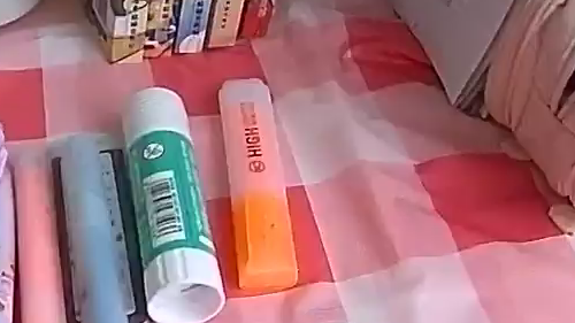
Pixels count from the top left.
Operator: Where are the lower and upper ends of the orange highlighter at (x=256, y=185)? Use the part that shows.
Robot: (x=271, y=291) and (x=240, y=78)
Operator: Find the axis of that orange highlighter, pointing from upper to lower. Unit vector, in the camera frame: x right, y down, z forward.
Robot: x=0.14, y=0.71, z=-0.69
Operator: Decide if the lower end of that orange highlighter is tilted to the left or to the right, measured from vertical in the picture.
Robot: To the right
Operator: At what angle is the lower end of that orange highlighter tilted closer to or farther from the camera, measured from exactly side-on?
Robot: 43 degrees closer to the camera
